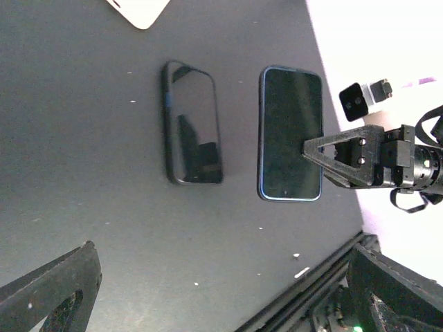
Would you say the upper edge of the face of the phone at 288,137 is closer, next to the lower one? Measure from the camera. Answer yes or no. no
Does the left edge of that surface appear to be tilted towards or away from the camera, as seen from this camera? towards
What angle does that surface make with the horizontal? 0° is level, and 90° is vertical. 31 degrees
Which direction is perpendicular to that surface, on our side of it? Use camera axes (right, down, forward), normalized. x=0.26, y=-0.09, z=-0.96
